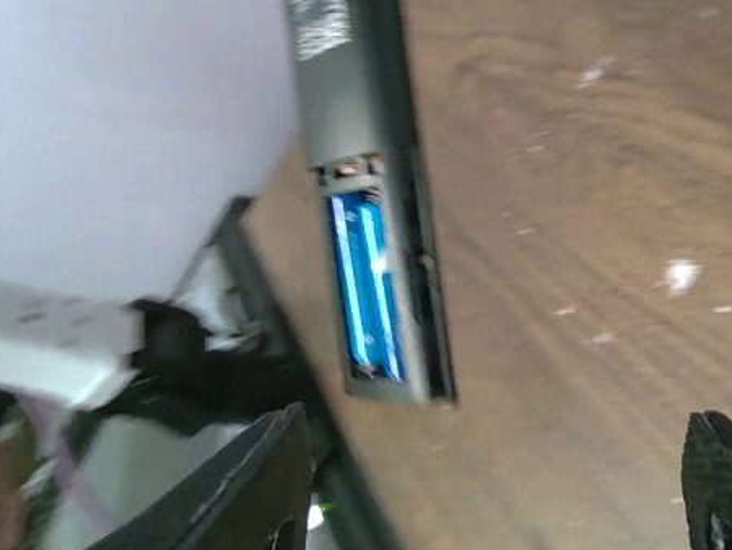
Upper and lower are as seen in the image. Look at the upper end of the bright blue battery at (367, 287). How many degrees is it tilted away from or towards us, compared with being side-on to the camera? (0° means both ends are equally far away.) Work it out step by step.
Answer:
Ends: upper (351, 193); lower (383, 383)
Axis, lower to upper (right, down, forward): (-0.17, -0.99, -0.01)
Result: 2° towards us
